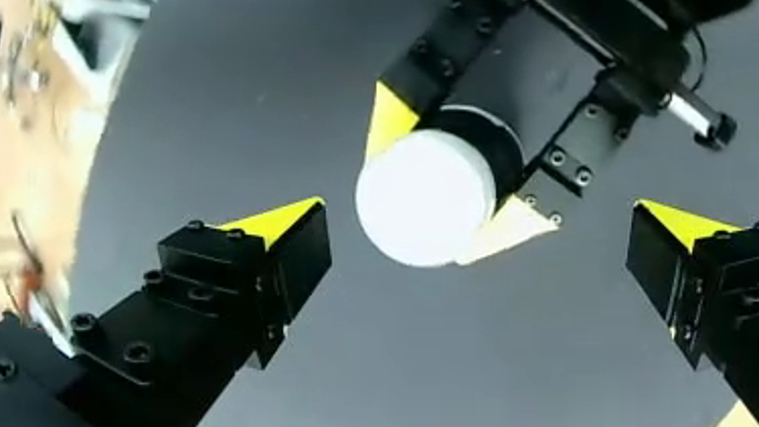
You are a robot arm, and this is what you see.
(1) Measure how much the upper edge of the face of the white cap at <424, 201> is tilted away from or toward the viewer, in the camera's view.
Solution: 8° toward the viewer.
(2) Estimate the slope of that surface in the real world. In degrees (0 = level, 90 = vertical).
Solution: 2°.
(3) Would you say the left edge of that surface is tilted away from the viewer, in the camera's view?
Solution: Yes.
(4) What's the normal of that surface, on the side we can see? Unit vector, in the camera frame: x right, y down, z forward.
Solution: (-0.25, 0.16, -0.95)
